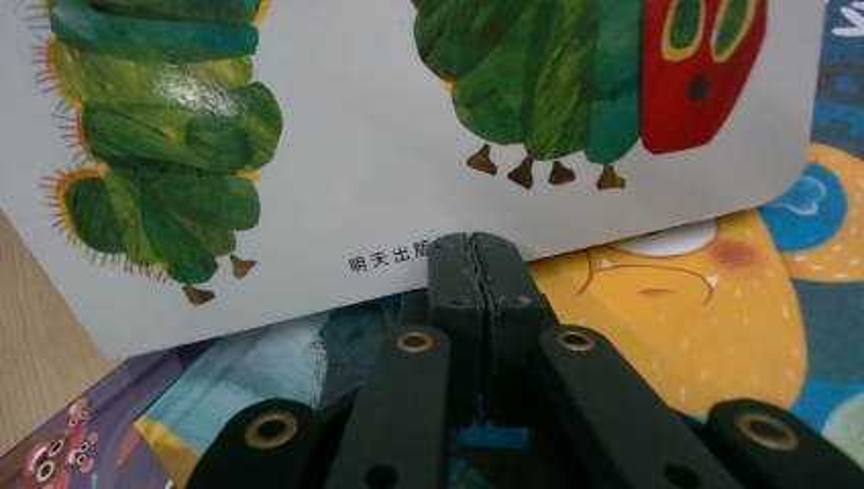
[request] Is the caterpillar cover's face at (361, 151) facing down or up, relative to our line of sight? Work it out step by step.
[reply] Normal (right, down, forward): (0.04, 0.36, -0.93)
Result: down
